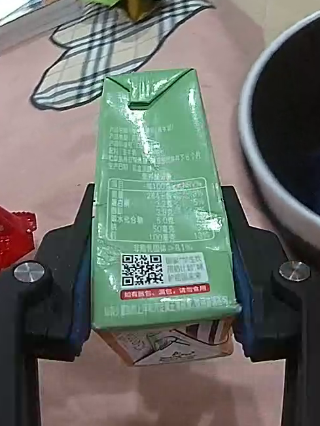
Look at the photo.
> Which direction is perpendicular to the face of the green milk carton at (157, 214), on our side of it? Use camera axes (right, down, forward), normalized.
x=-0.03, y=-0.50, z=-0.86
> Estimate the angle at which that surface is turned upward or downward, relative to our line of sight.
up by 30°
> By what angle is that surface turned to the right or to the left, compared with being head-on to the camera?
left by 2°
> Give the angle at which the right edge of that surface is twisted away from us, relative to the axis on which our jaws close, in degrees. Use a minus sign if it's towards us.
-2
